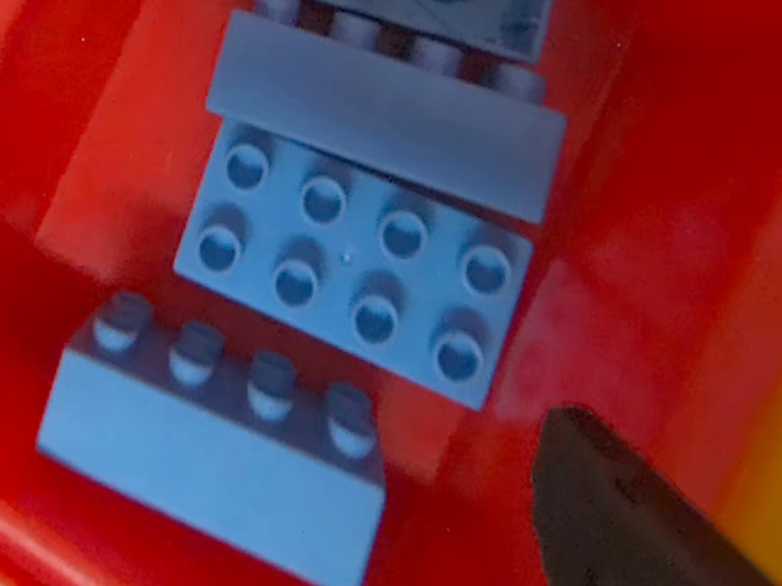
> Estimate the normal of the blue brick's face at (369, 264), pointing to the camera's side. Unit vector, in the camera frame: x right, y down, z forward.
(0.06, 0.23, -0.97)
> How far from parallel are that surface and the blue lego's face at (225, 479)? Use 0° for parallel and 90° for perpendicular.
1°
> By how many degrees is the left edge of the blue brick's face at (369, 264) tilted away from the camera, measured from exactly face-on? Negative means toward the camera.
-2
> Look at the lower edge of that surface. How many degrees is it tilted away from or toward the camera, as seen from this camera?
away by 12°
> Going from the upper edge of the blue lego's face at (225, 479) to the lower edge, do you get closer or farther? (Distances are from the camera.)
farther
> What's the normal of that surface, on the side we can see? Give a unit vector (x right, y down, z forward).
(0.05, 0.23, -0.97)
